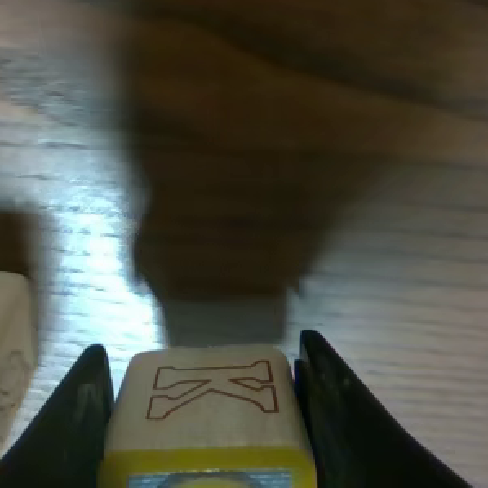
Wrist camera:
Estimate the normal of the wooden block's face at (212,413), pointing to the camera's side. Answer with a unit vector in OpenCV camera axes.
x=-0.01, y=-0.90, z=-0.44
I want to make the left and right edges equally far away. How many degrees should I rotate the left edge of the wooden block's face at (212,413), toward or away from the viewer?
Turn it 3° toward the viewer.
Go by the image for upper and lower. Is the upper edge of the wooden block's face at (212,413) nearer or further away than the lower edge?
Further away.
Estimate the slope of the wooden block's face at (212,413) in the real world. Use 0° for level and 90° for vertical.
87°.
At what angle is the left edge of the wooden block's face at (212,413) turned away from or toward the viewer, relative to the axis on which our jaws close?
3° away from the viewer.
